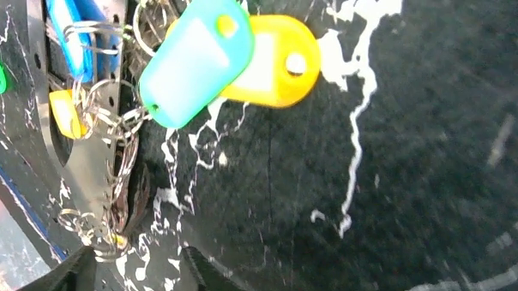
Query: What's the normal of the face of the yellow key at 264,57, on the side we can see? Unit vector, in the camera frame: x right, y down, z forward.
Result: (-0.44, 0.38, -0.81)
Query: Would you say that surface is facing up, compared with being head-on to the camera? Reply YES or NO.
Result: NO
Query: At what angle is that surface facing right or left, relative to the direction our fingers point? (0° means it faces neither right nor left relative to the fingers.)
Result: 40 degrees left.
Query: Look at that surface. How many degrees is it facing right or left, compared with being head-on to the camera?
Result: 26 degrees left.
